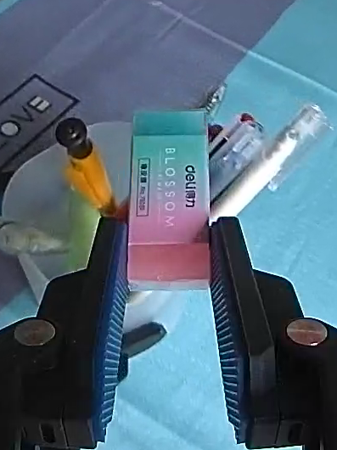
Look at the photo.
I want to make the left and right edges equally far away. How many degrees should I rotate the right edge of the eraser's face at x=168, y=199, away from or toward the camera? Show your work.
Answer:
Normal (right, down, forward): (-0.05, -0.49, -0.87)
Result: turn it 3 degrees away from the camera
